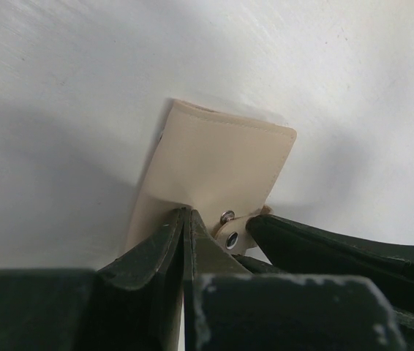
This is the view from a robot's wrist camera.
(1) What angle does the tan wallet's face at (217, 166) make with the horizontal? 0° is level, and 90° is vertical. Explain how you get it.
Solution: Normal (right, down, forward): [0.57, 0.40, -0.72]
Up: [0.56, 0.42, -0.71]
Result: 2 degrees
